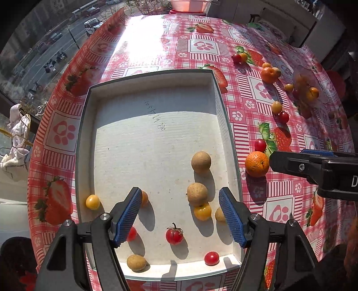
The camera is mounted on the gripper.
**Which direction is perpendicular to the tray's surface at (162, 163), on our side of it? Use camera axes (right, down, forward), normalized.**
(0.02, -0.28, -0.96)

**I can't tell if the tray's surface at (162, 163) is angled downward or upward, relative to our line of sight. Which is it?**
Upward.

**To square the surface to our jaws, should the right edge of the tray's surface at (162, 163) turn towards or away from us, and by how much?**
Turn it 1° towards us.

